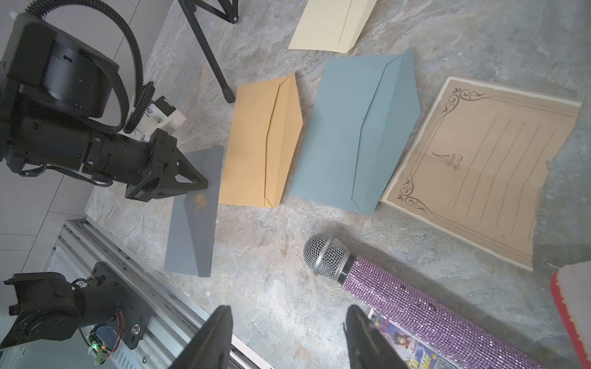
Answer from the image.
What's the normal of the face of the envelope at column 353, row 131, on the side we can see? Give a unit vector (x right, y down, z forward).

x=-0.34, y=-0.25, z=-0.91

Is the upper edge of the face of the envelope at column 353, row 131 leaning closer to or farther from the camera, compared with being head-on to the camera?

Farther.

